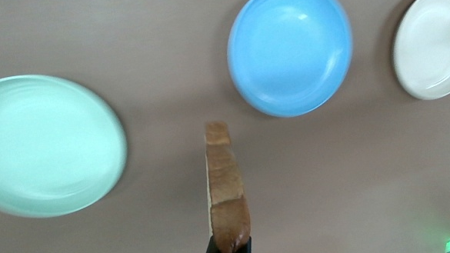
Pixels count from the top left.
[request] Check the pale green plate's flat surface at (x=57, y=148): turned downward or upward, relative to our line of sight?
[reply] Down
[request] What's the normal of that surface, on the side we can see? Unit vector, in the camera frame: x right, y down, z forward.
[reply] x=0.19, y=0.26, z=-0.94
